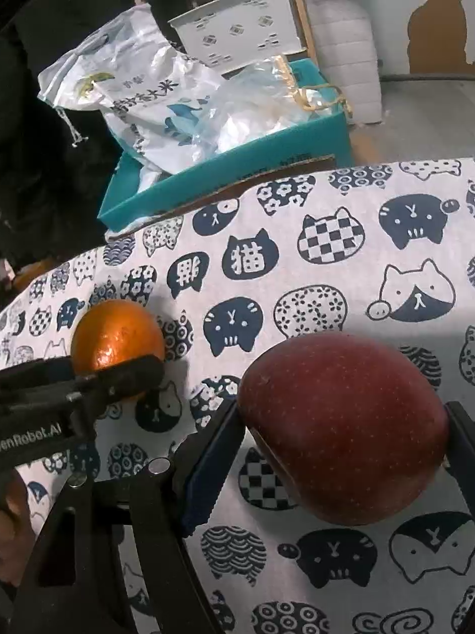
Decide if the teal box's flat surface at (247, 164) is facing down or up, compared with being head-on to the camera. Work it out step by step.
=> Normal (right, down, forward): x=0.06, y=0.82, z=-0.57
Result: down
